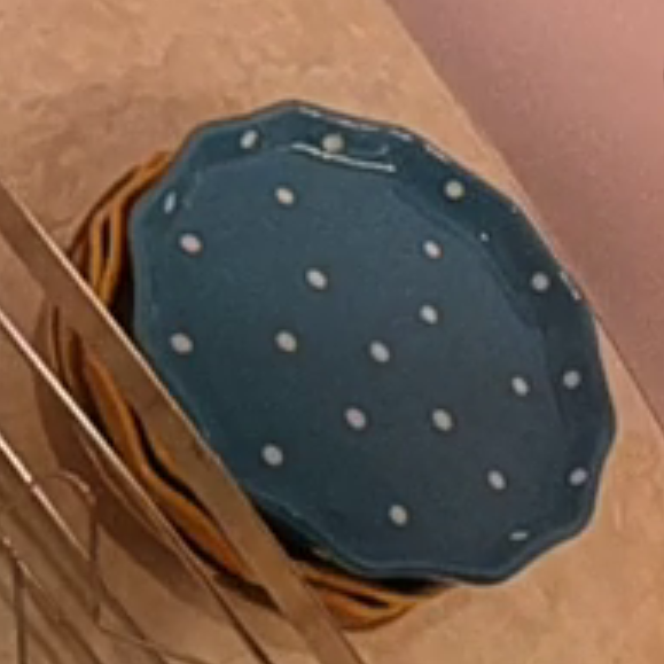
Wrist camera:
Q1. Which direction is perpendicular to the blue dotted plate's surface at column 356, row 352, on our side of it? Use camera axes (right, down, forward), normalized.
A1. [0.46, -0.50, -0.74]

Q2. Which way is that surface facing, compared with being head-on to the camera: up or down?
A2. Up.

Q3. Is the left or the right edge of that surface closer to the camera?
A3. Left.

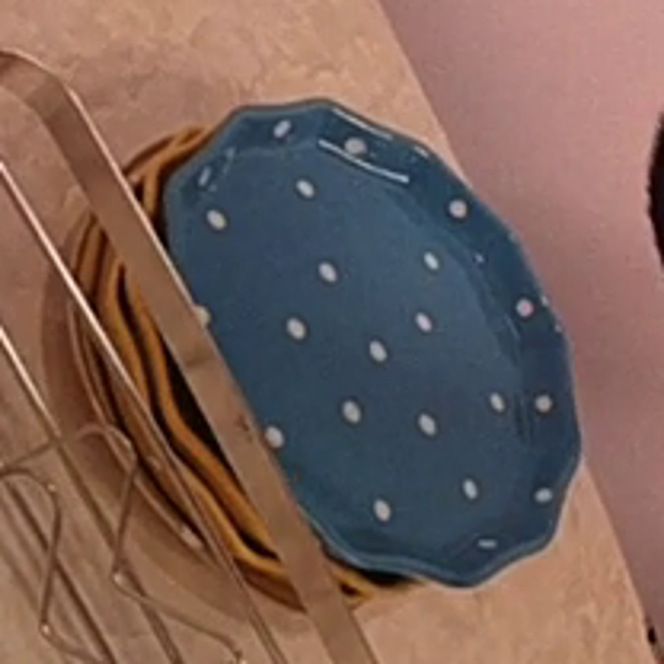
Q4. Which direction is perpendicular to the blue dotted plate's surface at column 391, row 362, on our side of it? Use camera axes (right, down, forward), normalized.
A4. [0.61, -0.41, -0.68]

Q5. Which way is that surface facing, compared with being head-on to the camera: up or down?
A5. Up.

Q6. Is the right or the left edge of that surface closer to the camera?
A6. Left.

